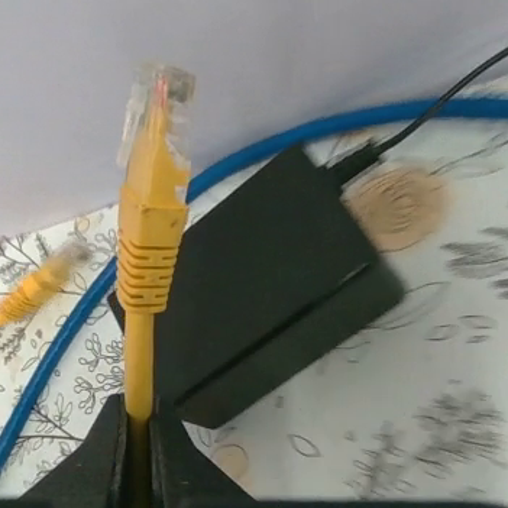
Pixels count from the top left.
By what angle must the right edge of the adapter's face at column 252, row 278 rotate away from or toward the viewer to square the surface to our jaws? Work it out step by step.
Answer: Normal (right, down, forward): x=-0.42, y=-0.41, z=-0.81
Line between the fingertips: x=0.99, y=0.01, z=0.16
Result: Turn it 33 degrees away from the viewer
